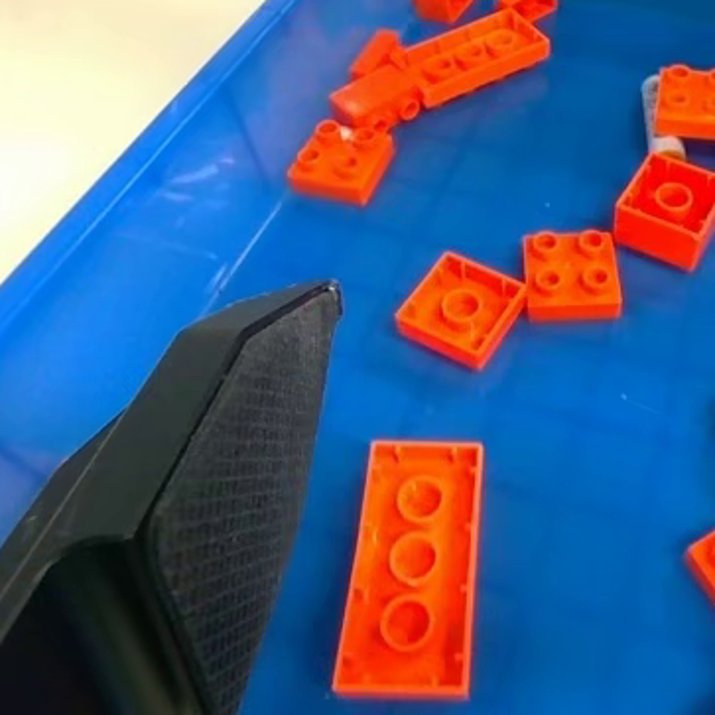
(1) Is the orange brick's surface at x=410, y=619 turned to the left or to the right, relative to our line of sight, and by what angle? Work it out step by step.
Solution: Normal (right, down, forward): x=-0.13, y=-0.48, z=-0.87
Result: To the left by 4°.
